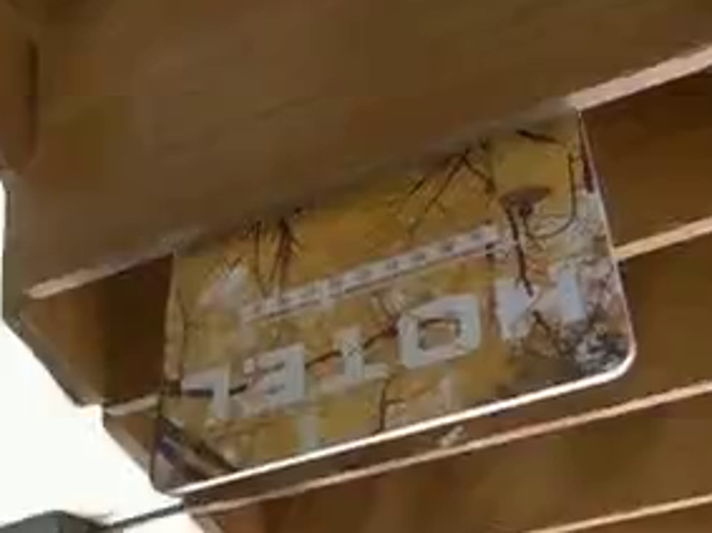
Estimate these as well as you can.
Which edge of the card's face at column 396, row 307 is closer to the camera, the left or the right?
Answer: right
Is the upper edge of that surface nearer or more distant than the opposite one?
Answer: more distant
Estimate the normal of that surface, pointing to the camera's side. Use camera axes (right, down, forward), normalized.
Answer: x=-0.41, y=-0.62, z=-0.66
